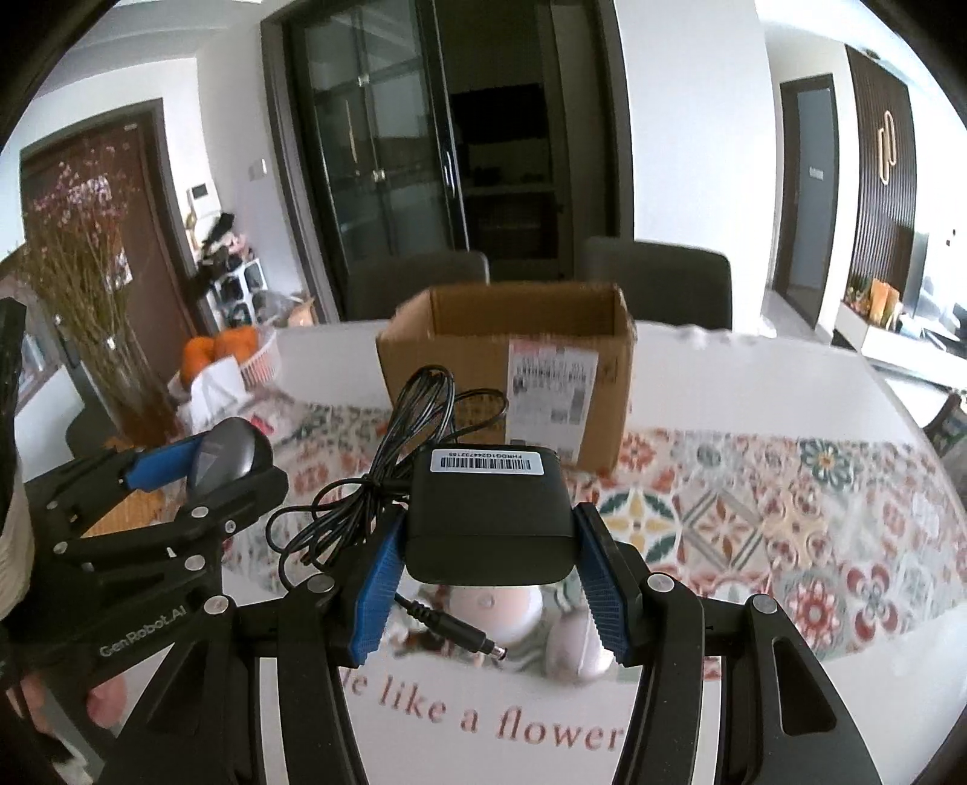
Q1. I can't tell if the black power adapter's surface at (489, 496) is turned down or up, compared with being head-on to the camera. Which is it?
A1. up

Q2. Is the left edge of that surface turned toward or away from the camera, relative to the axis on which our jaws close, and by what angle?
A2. 3° toward

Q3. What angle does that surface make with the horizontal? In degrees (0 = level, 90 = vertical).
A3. 10°

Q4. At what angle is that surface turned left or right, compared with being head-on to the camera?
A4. 4° right

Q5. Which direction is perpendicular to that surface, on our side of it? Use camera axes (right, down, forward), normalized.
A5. [0.05, -0.79, -0.62]

